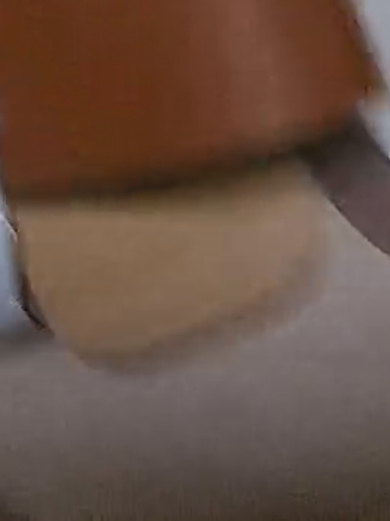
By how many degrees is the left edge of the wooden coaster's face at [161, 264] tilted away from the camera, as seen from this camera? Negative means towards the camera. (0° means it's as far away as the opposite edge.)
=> 3
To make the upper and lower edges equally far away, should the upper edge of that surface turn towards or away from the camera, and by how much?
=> Turn it away from the camera by 8°
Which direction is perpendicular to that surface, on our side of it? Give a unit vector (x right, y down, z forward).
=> [-0.02, 0.14, -0.99]
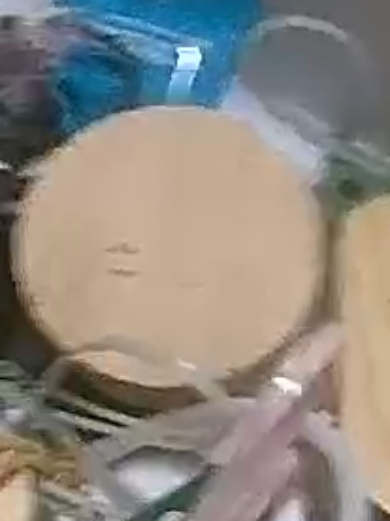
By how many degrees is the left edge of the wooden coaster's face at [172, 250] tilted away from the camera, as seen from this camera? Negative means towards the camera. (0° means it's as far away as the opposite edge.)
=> 2
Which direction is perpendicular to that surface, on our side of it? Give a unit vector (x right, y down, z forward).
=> [-0.01, -0.44, -0.90]
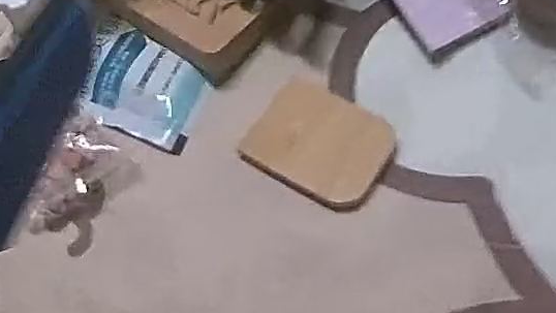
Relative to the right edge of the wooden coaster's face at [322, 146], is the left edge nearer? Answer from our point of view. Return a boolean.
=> False
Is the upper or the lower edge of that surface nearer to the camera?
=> Lower
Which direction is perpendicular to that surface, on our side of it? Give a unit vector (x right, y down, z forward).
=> [-0.20, -0.34, -0.92]
